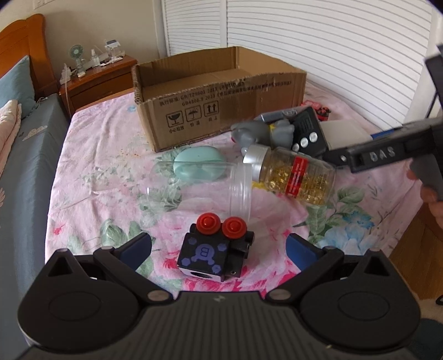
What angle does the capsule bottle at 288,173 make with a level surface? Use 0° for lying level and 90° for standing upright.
2°
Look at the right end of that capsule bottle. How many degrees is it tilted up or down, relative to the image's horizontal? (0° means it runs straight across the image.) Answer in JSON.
{"direction": "down", "degrees": 18}
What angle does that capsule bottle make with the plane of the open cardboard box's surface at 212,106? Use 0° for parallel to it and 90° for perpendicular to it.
52°
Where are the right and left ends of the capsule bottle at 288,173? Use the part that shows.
332,189 and 243,159
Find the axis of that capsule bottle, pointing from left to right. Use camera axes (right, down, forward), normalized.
[0.88, 0.31, -0.36]
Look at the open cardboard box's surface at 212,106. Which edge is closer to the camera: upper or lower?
the upper edge
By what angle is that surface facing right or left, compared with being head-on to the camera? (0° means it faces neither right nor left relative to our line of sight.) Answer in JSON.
{"direction": "right", "degrees": 25}
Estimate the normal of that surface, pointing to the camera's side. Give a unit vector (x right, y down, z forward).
[0.41, 0.67, -0.62]
